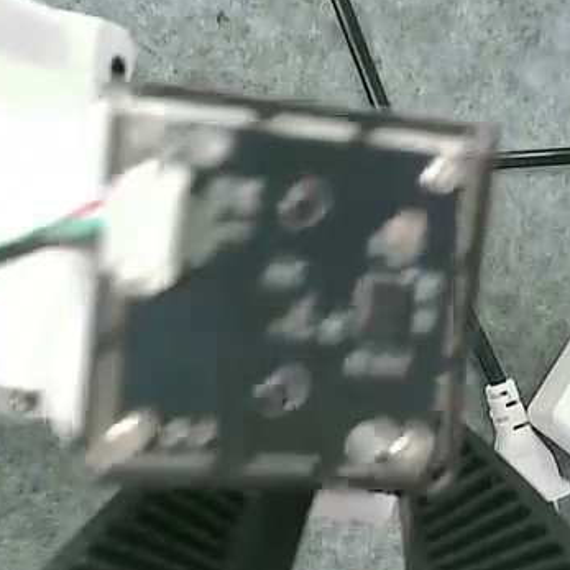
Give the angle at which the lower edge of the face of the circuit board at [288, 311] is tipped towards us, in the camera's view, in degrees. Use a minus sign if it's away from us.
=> -10
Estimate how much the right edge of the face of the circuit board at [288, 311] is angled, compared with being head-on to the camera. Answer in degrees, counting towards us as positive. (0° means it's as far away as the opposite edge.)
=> 3
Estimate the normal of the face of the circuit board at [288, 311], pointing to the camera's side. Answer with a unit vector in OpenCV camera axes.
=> [-0.05, 0.14, -0.99]
